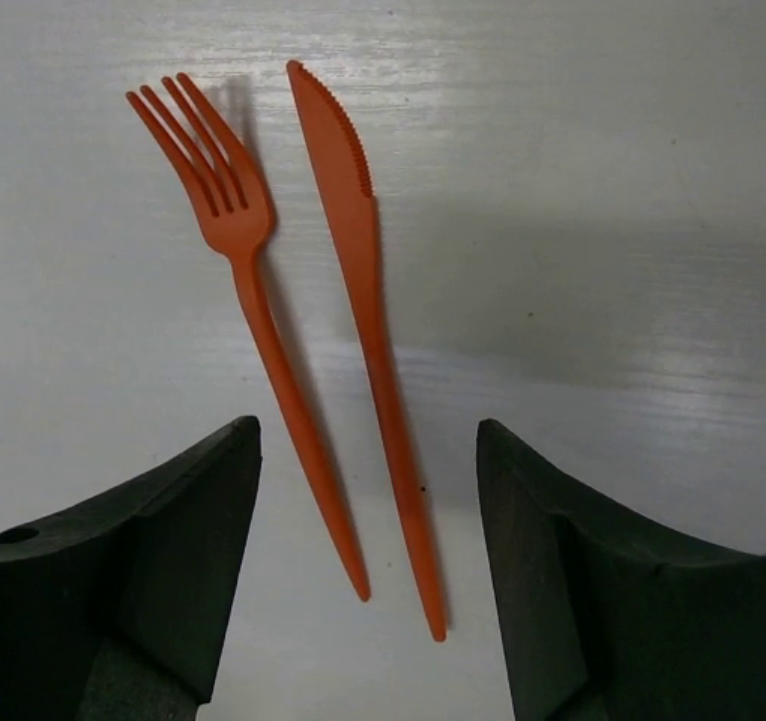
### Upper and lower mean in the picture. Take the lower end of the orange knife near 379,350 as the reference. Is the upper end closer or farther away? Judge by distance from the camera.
closer

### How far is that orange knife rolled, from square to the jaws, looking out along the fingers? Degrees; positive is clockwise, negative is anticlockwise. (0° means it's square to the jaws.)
-12

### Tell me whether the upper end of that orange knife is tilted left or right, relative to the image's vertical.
left

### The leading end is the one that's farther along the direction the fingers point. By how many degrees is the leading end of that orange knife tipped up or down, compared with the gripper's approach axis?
up by 61°

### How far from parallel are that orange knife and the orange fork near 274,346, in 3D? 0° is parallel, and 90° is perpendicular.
4°

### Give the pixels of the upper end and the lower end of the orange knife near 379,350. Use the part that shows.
316,55 and 440,641

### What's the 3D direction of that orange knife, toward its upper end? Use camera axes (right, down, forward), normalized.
(-0.19, -0.91, -0.36)

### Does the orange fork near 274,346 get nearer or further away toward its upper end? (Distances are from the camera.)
nearer

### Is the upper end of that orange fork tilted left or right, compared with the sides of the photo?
left

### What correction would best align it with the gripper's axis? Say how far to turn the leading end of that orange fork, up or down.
turn it down by 61°

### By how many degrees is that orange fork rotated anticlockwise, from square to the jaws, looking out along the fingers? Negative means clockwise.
17

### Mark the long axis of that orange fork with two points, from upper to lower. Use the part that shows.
180,73 and 364,601

